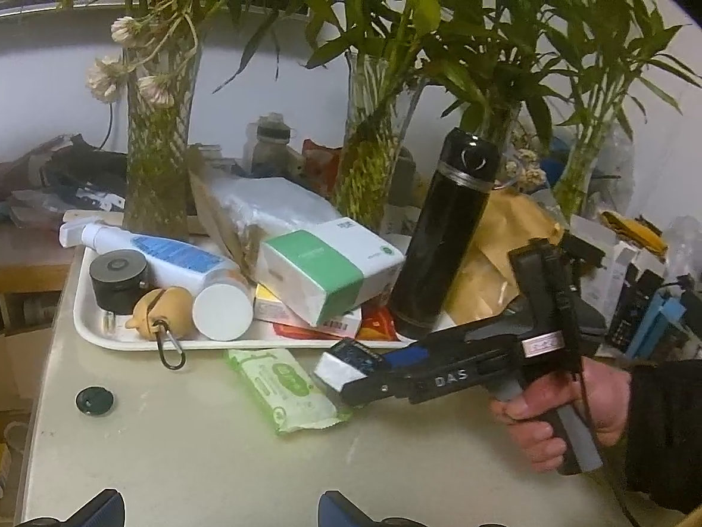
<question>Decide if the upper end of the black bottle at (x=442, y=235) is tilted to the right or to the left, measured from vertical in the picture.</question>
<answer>To the right</answer>
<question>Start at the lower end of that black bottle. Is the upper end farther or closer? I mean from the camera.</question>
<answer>Closer</answer>
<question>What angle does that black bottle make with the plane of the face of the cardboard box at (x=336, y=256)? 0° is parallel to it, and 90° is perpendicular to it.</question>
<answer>79°</answer>
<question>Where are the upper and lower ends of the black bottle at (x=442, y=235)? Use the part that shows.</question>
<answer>(x=475, y=135) and (x=403, y=335)</answer>
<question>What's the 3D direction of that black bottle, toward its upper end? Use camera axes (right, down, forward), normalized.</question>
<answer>[0.28, -0.88, -0.39]</answer>
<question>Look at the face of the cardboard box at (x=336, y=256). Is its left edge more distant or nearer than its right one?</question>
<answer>Nearer</answer>
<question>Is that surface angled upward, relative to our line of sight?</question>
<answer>Yes</answer>
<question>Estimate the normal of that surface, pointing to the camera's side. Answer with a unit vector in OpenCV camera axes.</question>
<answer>[0.30, -0.78, -0.54]</answer>
